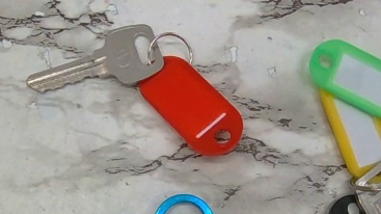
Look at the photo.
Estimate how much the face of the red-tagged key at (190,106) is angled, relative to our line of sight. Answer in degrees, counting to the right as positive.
-7

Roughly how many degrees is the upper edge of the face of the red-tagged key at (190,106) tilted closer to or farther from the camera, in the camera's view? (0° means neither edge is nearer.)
26° farther

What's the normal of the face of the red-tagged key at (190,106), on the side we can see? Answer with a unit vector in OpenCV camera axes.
(-0.10, -0.44, -0.89)

